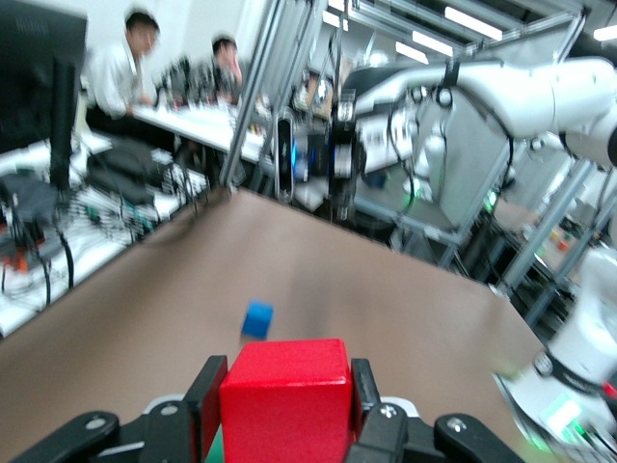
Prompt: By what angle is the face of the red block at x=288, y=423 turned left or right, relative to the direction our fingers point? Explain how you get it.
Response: Normal (right, down, forward): (-0.03, 0.05, -1.00)
Fingers: (0.01, -0.08, 1.00)
Result: Left by 1 degree

